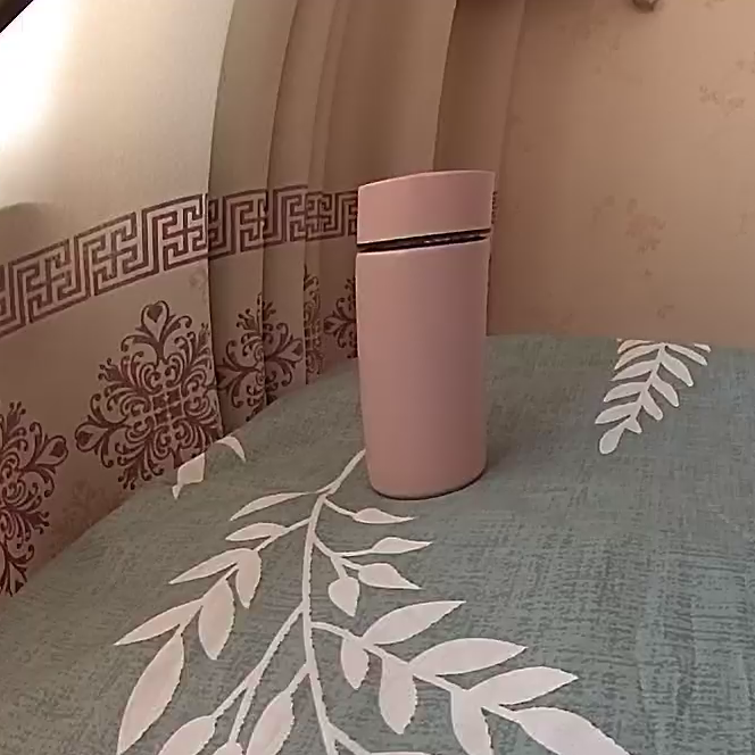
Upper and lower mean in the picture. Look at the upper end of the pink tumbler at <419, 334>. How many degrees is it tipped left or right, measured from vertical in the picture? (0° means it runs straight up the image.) Left by 3 degrees.
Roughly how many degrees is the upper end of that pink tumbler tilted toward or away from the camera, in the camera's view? Toward by 12 degrees.
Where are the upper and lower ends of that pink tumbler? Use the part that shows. <417, 173> and <433, 498>
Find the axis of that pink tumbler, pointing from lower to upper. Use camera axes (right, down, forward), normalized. [-0.15, -0.96, -0.25]
